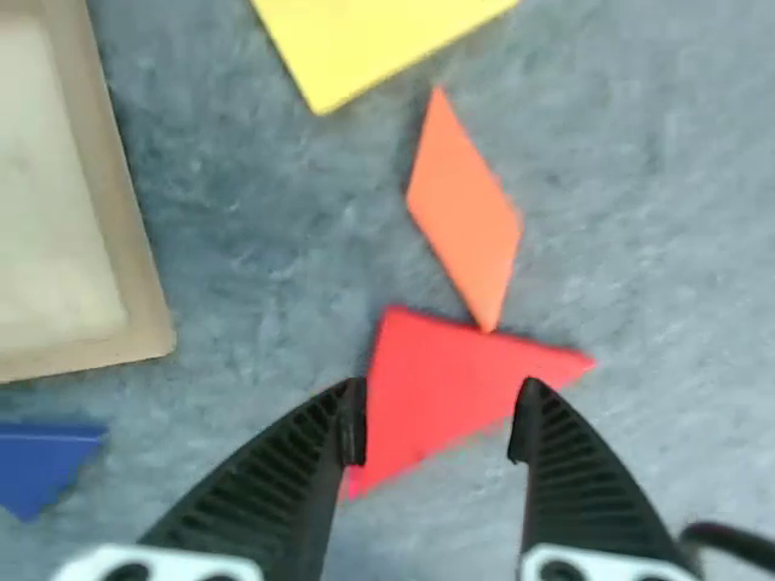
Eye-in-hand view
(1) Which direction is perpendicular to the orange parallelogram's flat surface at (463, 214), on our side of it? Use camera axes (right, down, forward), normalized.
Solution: [-0.06, 0.16, -0.99]
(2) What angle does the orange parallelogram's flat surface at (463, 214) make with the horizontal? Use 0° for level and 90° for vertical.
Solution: 1 degree
